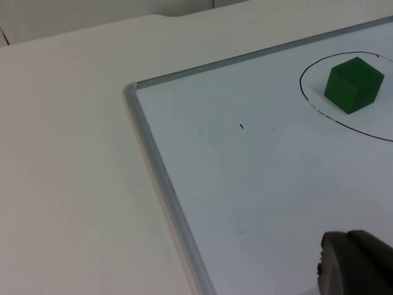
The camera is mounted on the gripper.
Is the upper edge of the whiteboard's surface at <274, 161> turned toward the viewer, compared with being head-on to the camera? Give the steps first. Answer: Normal (right, down, forward): x=-0.04, y=-0.66, z=-0.75
Result: No
